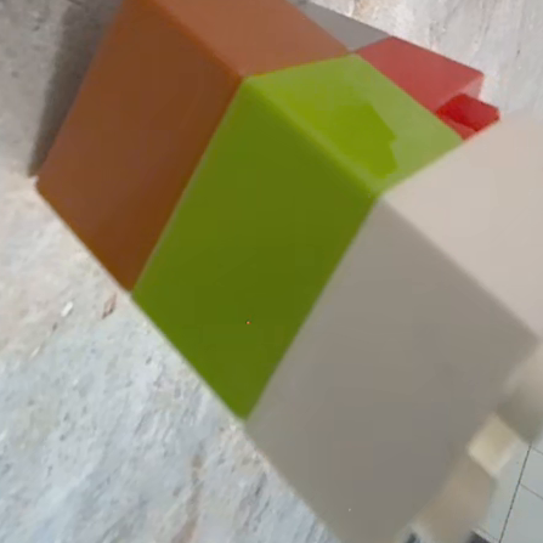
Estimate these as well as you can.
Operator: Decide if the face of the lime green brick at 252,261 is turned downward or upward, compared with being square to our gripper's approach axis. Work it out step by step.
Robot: Normal (right, down, forward): x=-0.49, y=0.25, z=-0.84
Fingers: x=-0.01, y=-0.75, z=0.66
Result: Up.
